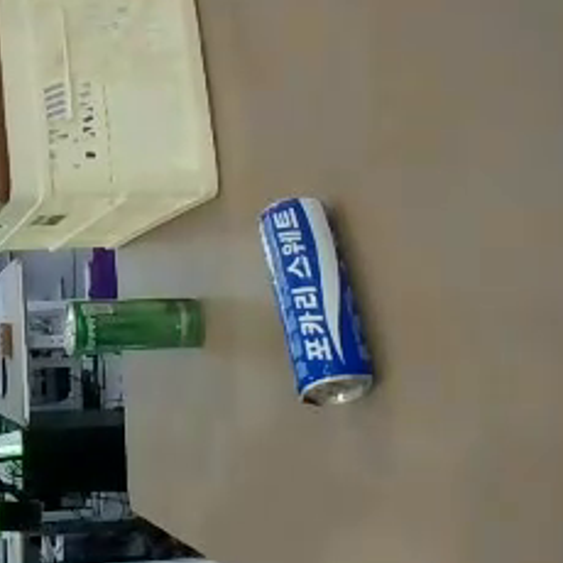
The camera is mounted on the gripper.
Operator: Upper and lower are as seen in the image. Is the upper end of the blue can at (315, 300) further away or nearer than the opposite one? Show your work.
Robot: Ends: upper (284, 200); lower (342, 402)
Axis, lower to upper (right, down, forward): x=-0.25, y=-0.89, z=0.37
Result: further away
